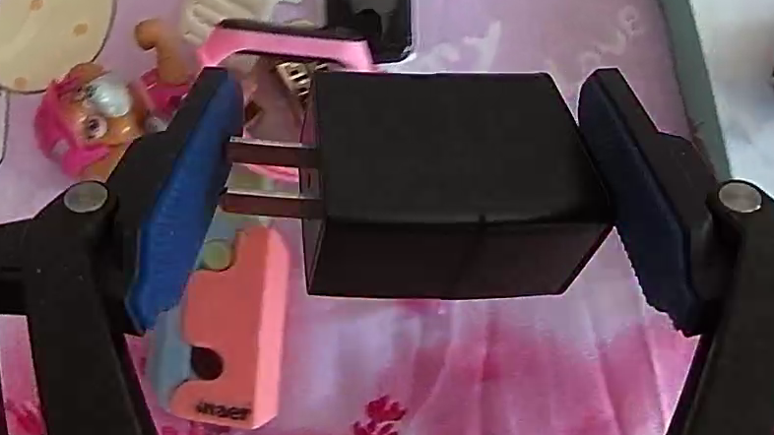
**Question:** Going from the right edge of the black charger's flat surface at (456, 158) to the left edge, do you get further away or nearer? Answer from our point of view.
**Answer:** Nearer

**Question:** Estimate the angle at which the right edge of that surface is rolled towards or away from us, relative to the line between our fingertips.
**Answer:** 5° away from us

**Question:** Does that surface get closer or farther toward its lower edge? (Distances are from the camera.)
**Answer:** Closer

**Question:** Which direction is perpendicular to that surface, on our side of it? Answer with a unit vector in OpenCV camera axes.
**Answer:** (0.07, -0.35, -0.93)

